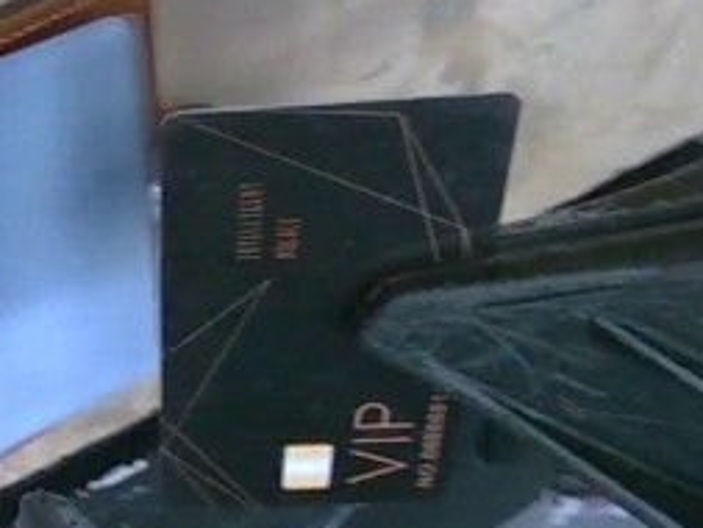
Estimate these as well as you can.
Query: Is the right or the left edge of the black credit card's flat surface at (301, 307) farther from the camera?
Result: right
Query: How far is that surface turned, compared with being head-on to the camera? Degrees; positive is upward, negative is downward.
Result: -34
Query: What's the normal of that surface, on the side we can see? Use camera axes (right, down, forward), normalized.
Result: [0.19, 0.52, -0.83]
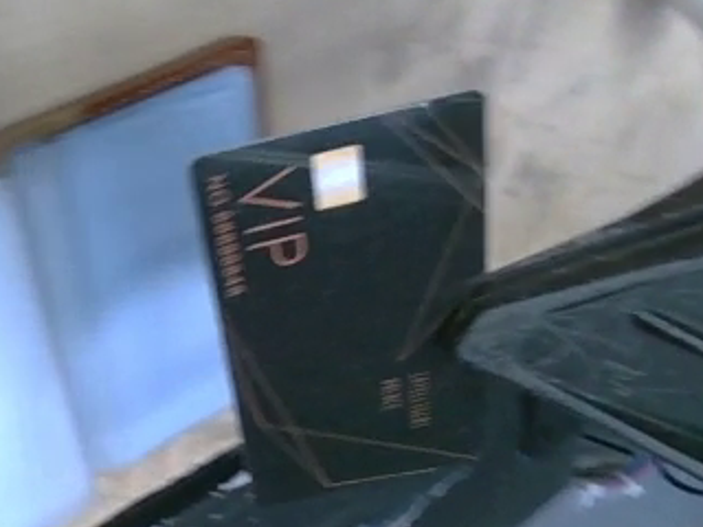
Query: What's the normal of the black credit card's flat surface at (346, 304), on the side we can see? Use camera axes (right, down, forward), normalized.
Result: [0.30, 0.38, -0.88]
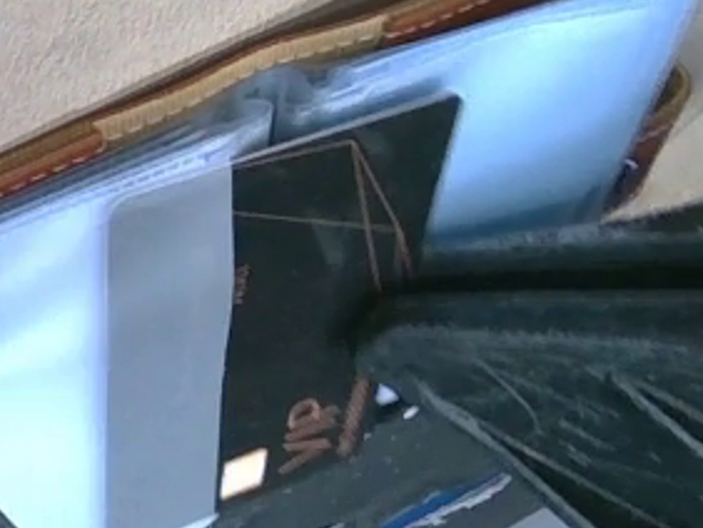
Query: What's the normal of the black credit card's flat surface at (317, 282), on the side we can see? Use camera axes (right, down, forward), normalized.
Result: [0.60, 0.62, -0.50]
